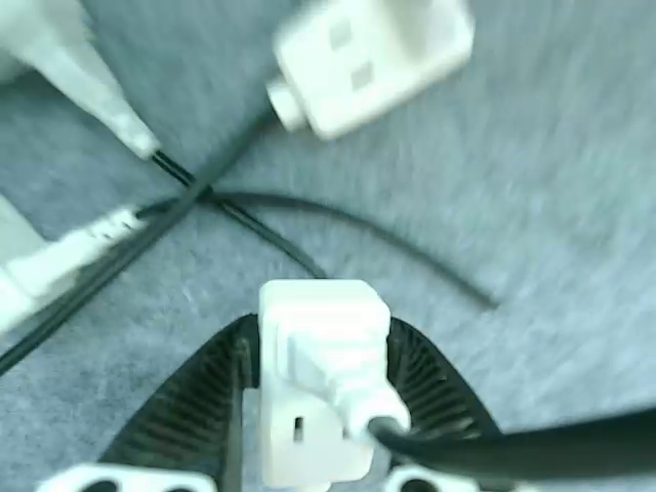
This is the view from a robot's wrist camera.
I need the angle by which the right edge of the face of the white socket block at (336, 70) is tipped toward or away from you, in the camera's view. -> 5° toward me.
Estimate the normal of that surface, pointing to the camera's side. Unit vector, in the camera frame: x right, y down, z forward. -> x=-0.11, y=0.41, z=-0.90
